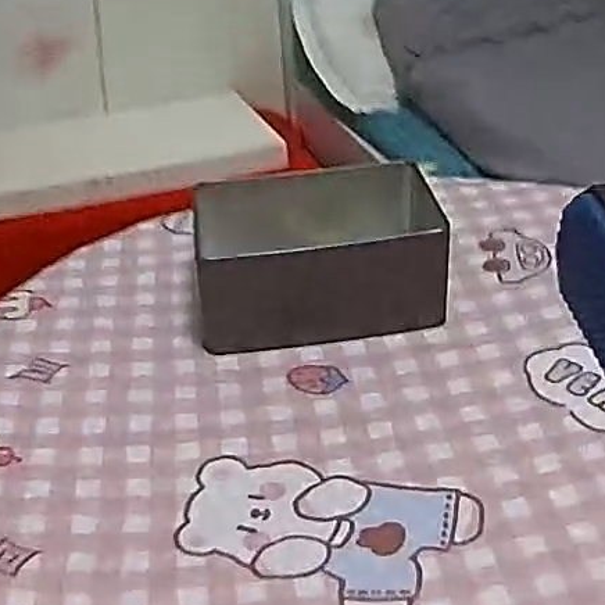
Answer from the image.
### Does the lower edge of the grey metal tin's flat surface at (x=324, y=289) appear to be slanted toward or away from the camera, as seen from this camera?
away

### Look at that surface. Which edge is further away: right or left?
right

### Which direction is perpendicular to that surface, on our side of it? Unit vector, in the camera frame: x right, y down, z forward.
[0.14, 0.57, -0.81]

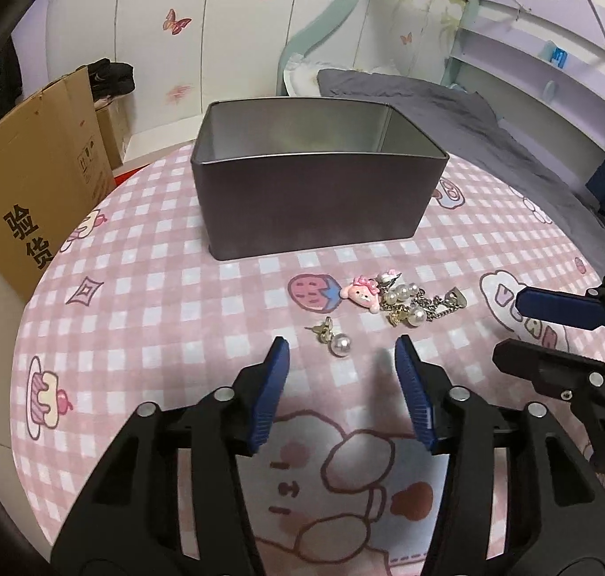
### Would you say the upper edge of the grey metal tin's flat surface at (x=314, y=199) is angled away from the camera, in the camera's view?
nope

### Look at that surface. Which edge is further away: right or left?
right

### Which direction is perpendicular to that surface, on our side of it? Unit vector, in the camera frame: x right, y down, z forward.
[0.21, 0.82, -0.53]

